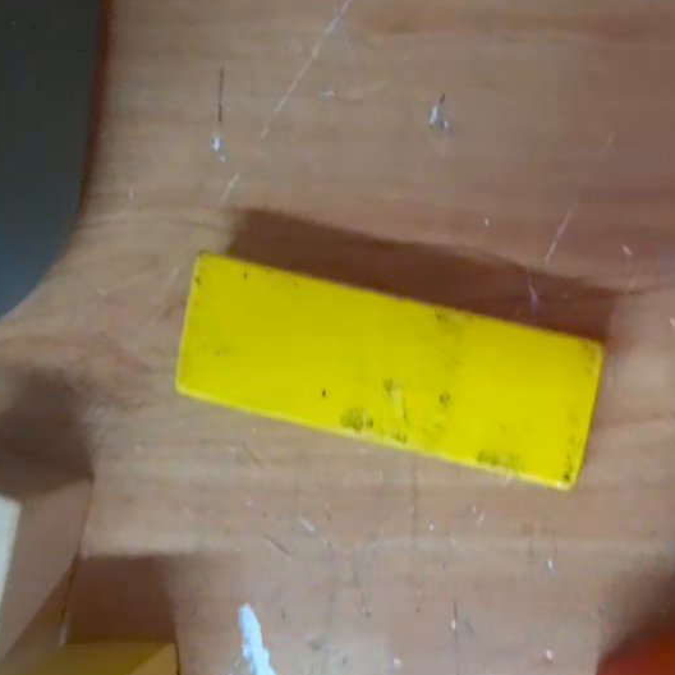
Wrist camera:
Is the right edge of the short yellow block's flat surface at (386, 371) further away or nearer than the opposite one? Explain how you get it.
Normal (right, down, forward): [-0.27, -0.02, -0.96]
Result: Nearer

